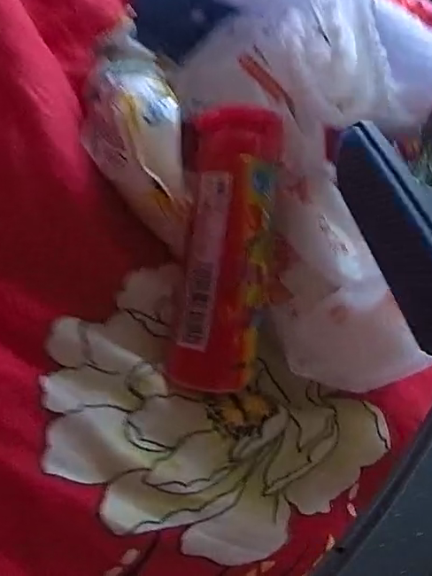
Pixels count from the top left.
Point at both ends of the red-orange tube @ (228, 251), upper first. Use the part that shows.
(241, 105) and (208, 394)
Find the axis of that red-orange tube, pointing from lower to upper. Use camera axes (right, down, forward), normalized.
x=0.10, y=-0.99, z=0.04
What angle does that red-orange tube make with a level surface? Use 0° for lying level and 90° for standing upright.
21°
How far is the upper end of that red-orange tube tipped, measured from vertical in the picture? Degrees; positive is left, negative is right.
-6
